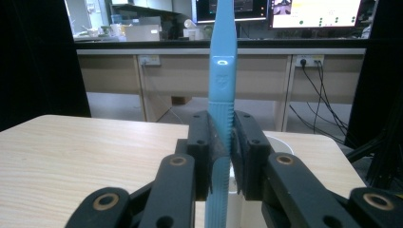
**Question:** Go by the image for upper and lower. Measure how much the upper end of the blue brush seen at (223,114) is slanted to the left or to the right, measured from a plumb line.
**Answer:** 0°

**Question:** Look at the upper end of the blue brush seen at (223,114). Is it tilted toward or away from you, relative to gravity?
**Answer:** away from me

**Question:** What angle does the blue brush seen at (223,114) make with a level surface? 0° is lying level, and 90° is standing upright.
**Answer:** 76°

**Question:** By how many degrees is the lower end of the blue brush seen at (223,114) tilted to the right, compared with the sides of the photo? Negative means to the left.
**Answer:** -1

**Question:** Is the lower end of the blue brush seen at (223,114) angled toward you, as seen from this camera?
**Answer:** no

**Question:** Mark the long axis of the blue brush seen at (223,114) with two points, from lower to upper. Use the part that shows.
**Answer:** (221,227) and (224,0)

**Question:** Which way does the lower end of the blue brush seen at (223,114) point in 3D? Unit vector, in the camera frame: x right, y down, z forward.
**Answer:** (0.00, 0.99, 0.16)

